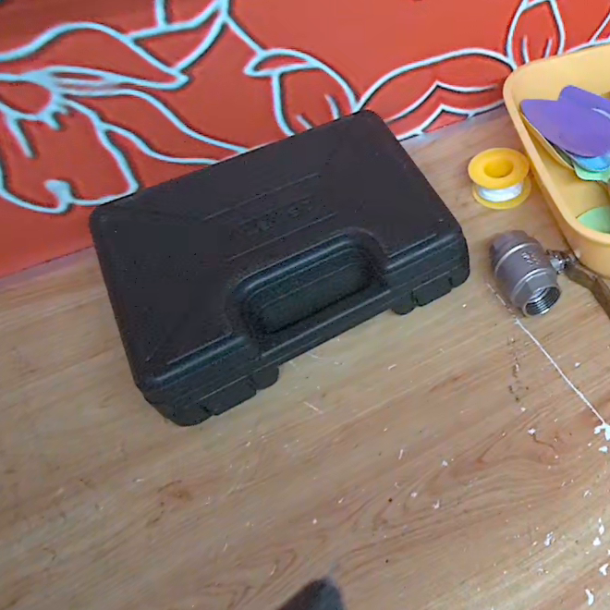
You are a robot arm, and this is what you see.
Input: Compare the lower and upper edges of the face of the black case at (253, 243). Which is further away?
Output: The upper edge.
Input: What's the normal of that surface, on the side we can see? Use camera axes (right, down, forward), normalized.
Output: [-0.31, -0.60, -0.74]
